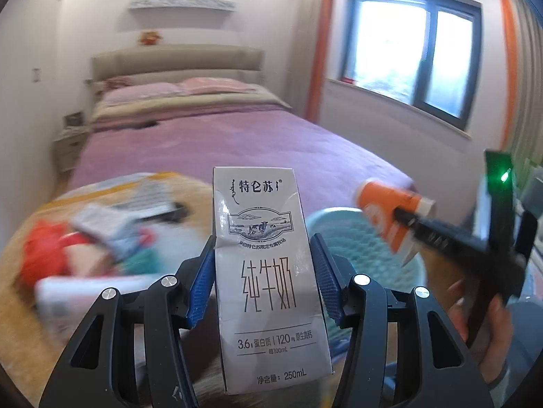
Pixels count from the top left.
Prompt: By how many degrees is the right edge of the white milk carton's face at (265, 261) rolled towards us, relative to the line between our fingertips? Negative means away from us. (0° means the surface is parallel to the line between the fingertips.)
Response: -5

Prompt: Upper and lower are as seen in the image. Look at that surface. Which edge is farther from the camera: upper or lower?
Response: the upper edge

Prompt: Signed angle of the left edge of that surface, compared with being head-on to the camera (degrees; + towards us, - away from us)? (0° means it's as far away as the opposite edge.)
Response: 6

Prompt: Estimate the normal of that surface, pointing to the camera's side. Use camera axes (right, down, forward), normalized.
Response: x=0.12, y=-0.49, z=-0.86

